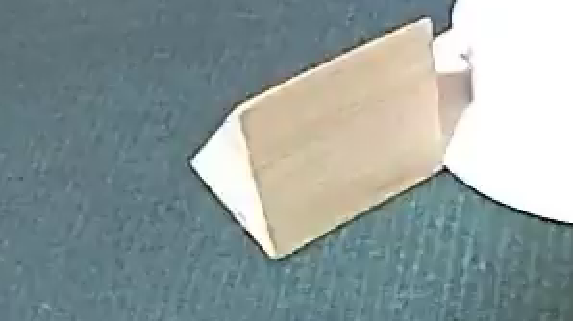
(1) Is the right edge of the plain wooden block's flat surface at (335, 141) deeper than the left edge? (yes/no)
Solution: Yes
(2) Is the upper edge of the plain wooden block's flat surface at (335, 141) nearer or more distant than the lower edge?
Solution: Nearer
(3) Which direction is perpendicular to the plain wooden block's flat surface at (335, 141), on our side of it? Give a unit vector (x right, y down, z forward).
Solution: (0.48, 0.44, -0.76)
